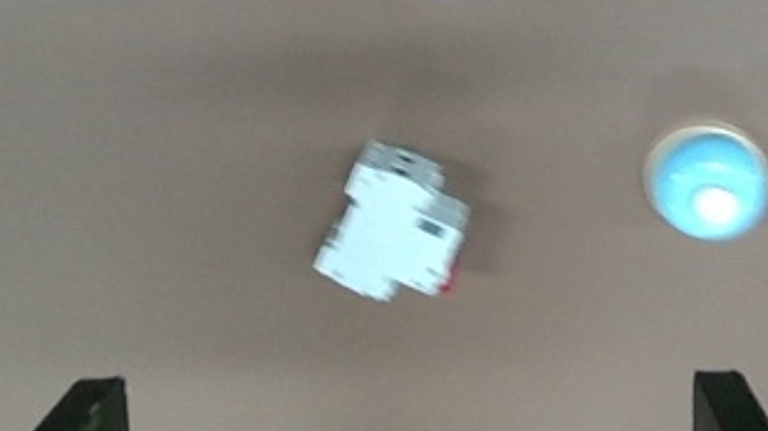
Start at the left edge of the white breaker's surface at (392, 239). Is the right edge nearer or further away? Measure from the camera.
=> nearer
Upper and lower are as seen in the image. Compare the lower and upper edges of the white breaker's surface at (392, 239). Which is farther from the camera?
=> lower
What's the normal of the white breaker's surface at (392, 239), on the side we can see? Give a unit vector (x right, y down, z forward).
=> [-0.19, 0.41, -0.89]
